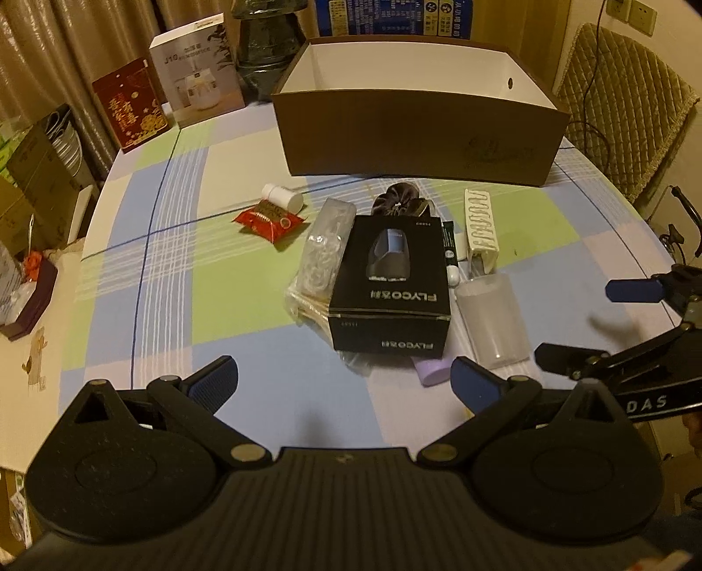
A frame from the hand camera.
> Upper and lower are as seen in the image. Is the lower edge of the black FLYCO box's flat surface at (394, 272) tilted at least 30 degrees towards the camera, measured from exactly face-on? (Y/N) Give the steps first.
Normal (right, down, forward): (-0.07, -0.76, -0.65)
Result: Y
